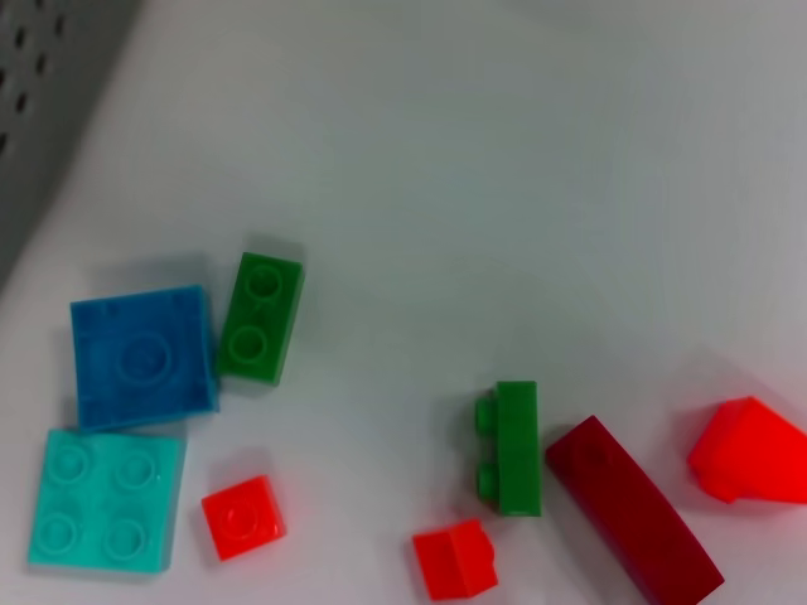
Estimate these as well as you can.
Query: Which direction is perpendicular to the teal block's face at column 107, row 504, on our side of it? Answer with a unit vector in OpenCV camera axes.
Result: x=0.01, y=-0.21, z=-0.98
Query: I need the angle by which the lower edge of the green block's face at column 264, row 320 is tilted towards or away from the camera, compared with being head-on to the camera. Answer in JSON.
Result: {"direction": "towards", "degrees": 13}
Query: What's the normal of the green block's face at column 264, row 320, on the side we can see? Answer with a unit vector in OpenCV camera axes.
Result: x=0.01, y=-0.24, z=-0.97
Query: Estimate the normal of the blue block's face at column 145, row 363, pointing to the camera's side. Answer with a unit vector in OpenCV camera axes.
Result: x=0.01, y=-0.19, z=-0.98
